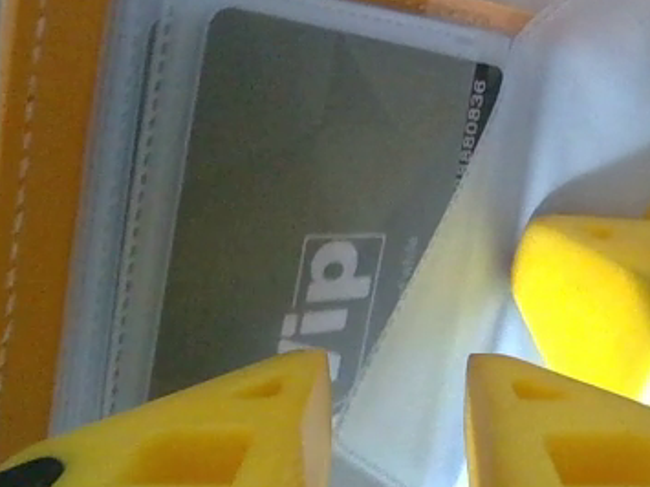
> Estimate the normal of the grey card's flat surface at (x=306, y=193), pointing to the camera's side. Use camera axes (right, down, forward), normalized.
(0.56, 0.31, -0.77)
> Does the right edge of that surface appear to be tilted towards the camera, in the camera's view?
no
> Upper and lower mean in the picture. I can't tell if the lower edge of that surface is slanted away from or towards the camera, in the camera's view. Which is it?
away
